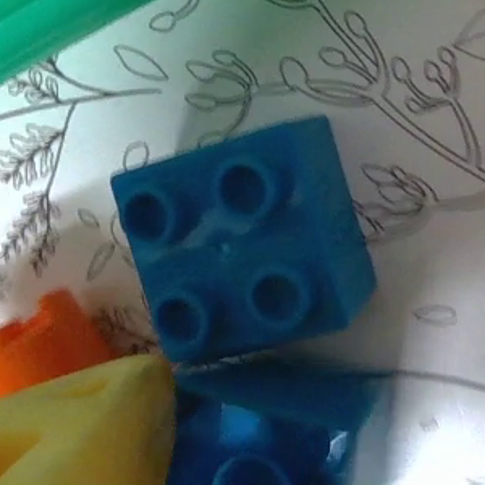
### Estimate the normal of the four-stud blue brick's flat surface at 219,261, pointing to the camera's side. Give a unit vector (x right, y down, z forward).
[-0.41, 0.24, -0.88]

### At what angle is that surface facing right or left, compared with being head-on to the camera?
27 deg left

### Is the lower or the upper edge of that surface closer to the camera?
Upper

